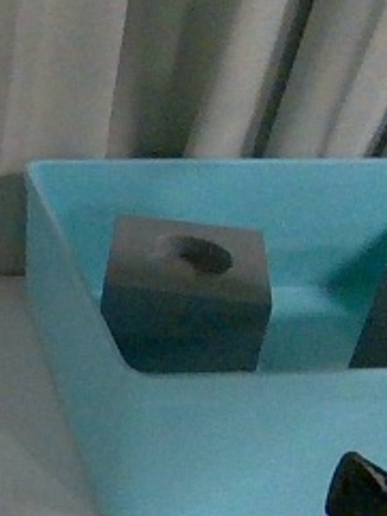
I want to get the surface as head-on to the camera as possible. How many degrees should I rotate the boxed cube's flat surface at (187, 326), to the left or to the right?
Turn it 3 degrees to the right

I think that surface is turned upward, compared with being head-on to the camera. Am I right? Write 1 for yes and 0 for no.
0

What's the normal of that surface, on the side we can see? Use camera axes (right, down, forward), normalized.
x=-0.03, y=0.43, z=-0.90

